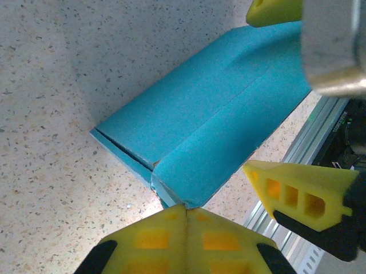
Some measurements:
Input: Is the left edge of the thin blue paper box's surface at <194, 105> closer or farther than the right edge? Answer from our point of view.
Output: Farther.
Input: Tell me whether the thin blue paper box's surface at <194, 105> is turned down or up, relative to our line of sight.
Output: Up.
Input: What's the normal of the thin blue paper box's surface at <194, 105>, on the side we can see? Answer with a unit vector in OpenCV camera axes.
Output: [-0.46, -0.76, -0.46]
